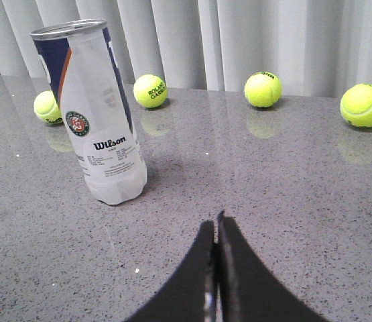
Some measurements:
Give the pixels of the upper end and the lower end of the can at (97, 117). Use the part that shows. (67, 22) and (123, 201)
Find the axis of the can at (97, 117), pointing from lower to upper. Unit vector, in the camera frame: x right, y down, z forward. [-0.14, -0.83, -0.54]
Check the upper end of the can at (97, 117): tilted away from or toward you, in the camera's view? toward me
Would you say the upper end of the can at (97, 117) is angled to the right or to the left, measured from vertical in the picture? to the left
